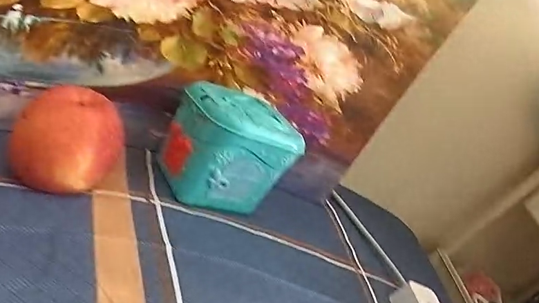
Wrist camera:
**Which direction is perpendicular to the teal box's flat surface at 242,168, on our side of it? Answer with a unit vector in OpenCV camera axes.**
[0.36, 0.58, -0.73]

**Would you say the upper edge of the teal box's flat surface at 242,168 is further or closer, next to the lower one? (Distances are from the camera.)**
closer

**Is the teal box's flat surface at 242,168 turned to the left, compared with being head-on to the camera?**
no

